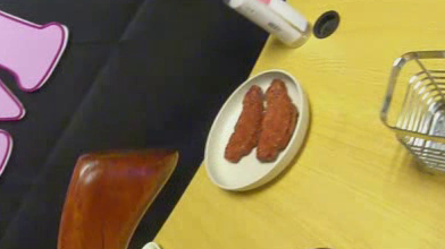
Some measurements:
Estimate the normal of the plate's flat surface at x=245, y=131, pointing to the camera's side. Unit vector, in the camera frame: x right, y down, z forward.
[-0.76, -0.36, -0.54]

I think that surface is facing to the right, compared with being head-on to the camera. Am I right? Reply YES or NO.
NO

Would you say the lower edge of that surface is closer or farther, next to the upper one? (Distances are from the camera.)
closer

